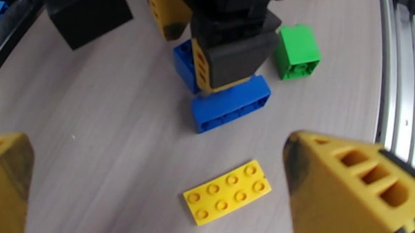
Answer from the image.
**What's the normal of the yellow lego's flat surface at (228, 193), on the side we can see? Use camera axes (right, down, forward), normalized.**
x=-0.01, y=-0.30, z=-0.95

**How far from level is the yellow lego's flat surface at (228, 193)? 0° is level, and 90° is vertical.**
2 degrees

